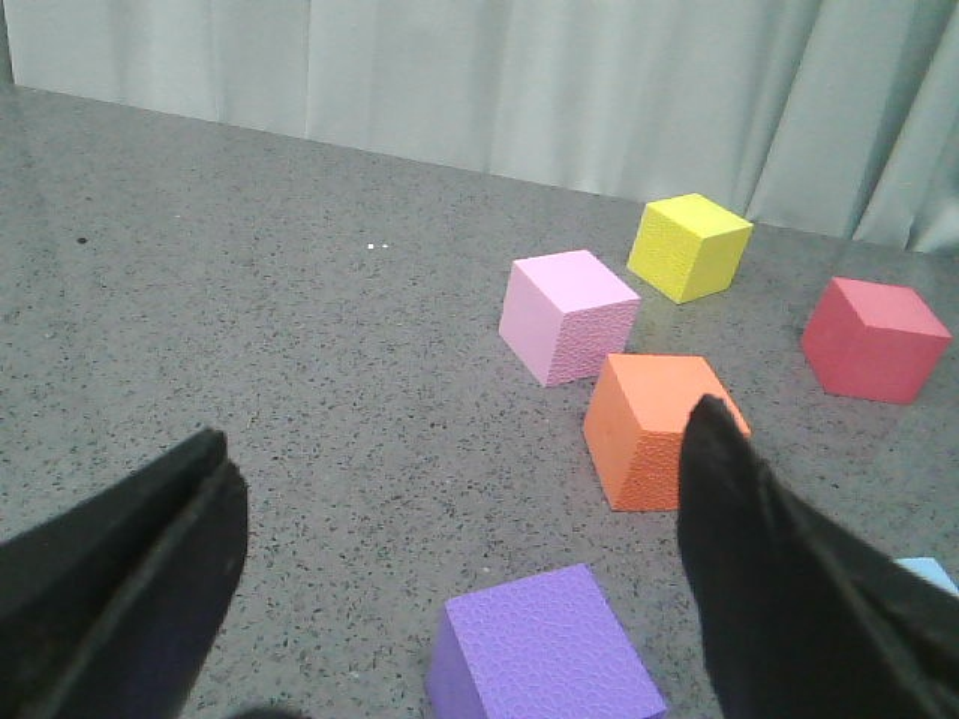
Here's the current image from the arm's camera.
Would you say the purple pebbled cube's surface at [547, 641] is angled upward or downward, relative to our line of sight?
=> up
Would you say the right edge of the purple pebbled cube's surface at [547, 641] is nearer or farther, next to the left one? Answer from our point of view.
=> farther
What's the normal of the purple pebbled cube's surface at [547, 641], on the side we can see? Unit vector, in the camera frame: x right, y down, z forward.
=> [0.15, -0.77, -0.62]
